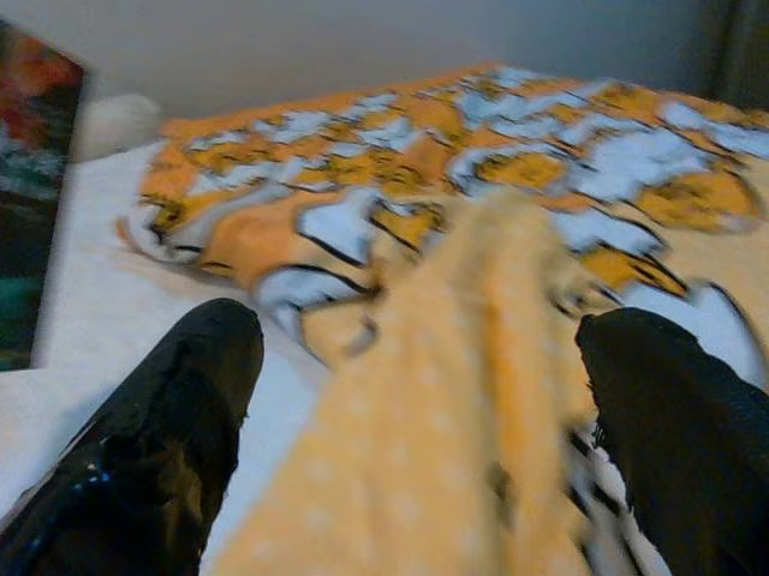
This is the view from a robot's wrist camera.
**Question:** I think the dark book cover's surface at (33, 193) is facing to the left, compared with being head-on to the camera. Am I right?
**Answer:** no

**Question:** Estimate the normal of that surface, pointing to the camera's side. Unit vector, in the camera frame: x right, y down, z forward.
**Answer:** [0.87, 0.18, -0.47]

